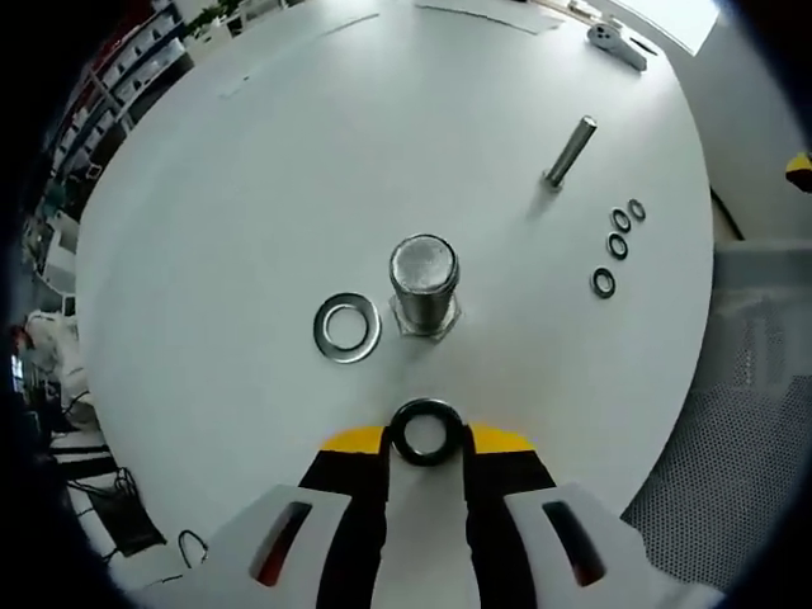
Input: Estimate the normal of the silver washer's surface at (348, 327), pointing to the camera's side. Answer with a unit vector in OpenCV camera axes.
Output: x=-0.07, y=-0.21, z=-0.98
